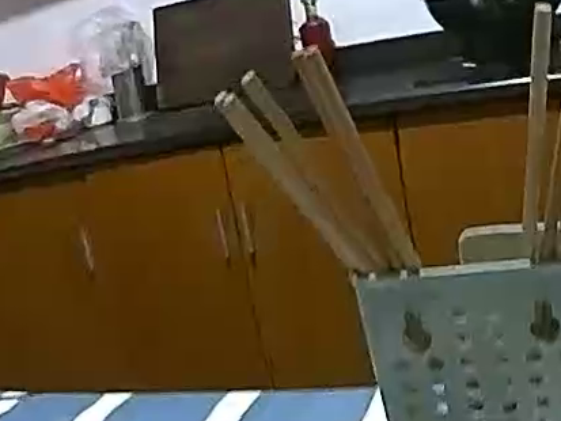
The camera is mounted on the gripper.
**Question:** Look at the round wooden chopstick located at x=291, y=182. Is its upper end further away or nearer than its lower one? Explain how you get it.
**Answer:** Ends: upper x=220, y=93; lower x=363, y=271
Axis, lower to upper (right, down, forward): (-0.61, -0.73, -0.30)
Result: Nearer

